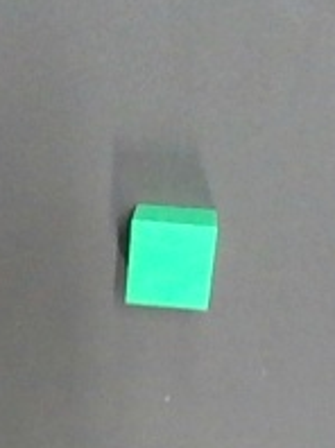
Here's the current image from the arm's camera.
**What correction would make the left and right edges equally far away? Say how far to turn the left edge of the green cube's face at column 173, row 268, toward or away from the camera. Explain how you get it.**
Normal (right, down, forward): x=-0.05, y=0.17, z=-0.98
Result: Turn it toward the camera by 3°

